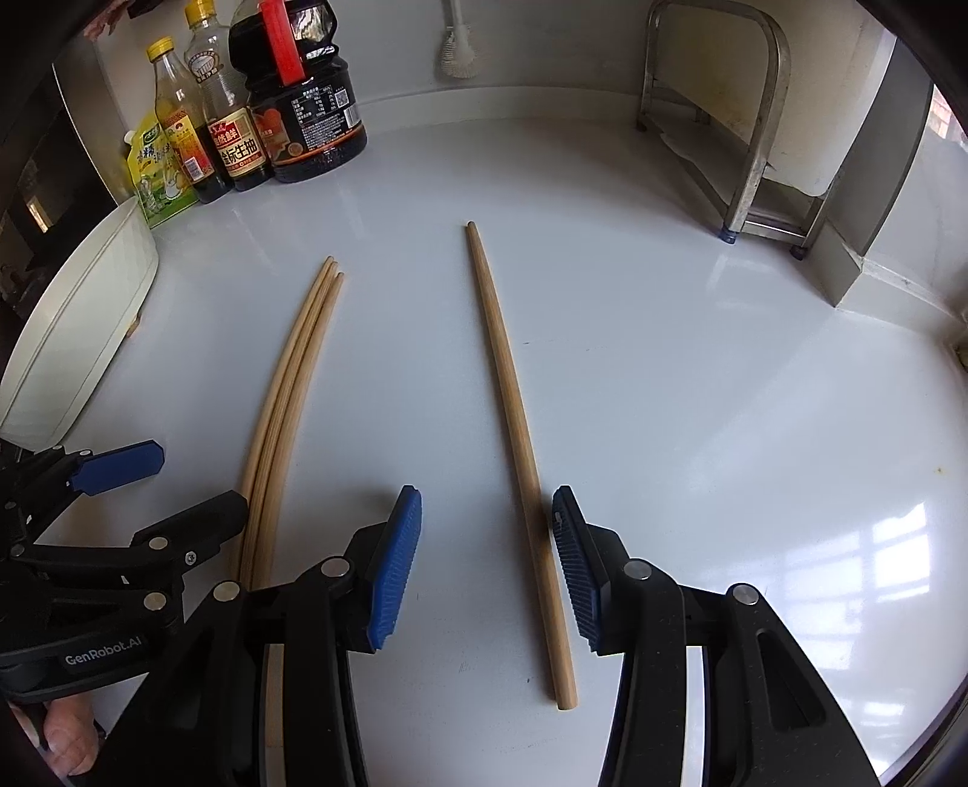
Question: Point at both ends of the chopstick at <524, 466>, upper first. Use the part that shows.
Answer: <471, 222> and <568, 709>

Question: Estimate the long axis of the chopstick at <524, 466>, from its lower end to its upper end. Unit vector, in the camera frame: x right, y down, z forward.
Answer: [-0.15, -0.85, 0.50]

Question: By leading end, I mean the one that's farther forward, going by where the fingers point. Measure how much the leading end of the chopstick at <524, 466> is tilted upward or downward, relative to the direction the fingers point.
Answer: 48 degrees up.

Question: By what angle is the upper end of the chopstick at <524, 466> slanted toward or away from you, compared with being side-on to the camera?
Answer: 29 degrees away.

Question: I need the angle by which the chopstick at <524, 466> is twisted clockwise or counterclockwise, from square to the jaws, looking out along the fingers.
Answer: 12 degrees CCW.

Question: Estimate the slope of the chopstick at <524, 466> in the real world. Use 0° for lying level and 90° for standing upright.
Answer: 0 degrees.

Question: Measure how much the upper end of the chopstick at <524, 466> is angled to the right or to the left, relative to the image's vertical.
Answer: 11 degrees left.

